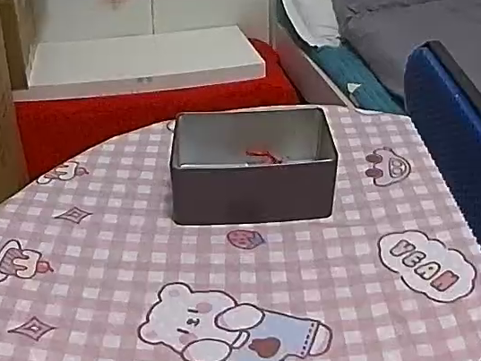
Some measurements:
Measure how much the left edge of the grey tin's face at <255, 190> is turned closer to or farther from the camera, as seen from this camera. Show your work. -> Normal (right, down, forward): (0.05, 0.61, -0.79)
Result: closer by 5°
